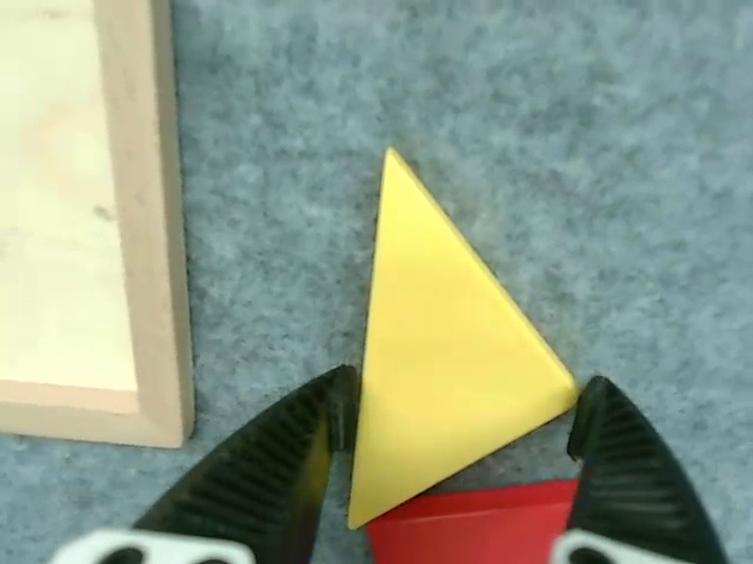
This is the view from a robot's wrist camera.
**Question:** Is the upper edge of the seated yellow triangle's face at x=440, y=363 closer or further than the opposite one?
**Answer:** Closer.

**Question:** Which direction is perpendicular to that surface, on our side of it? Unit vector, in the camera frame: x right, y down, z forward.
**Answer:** x=-0.07, y=0.36, z=-0.93

